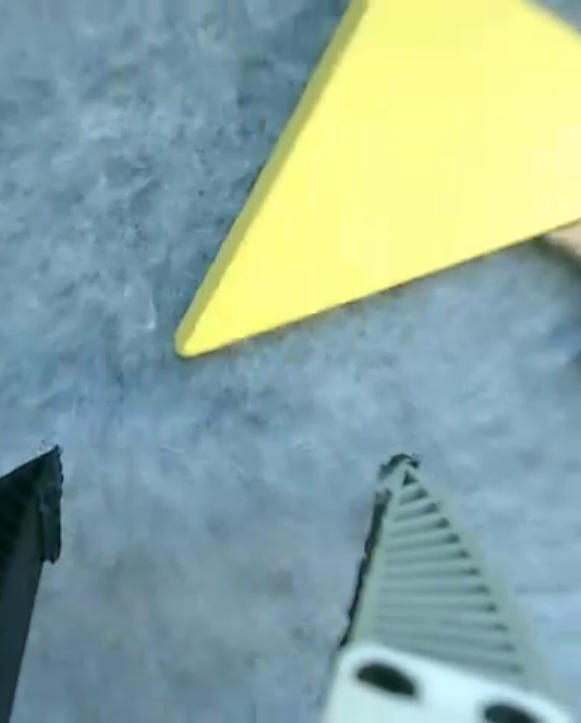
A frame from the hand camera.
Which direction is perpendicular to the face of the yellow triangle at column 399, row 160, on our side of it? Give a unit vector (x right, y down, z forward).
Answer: (0.29, 0.44, -0.85)
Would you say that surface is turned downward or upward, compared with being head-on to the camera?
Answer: Downward
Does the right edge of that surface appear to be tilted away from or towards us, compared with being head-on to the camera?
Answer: Away from us
